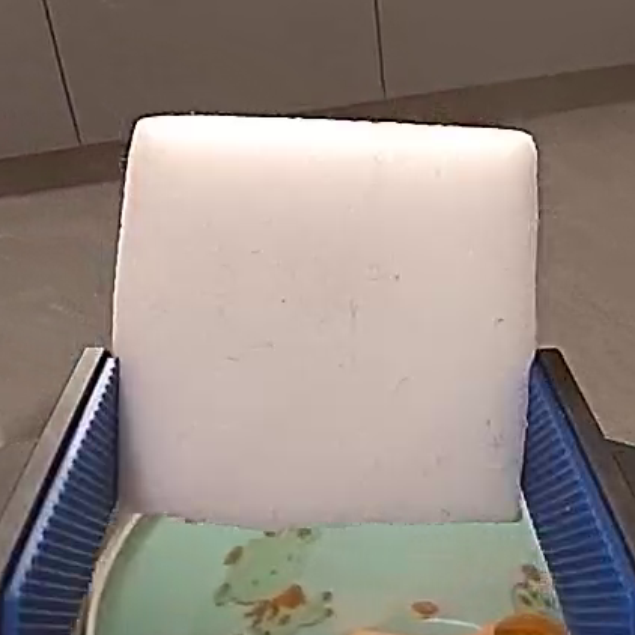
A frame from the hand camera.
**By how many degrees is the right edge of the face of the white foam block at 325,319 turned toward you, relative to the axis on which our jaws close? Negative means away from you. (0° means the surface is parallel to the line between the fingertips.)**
1

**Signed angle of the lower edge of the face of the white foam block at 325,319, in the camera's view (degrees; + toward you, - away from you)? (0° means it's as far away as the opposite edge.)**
4

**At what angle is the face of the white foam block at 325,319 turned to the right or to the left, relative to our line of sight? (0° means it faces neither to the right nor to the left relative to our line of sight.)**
0°

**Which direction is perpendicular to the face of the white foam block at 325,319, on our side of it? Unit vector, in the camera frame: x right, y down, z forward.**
[-0.01, -0.07, -1.00]

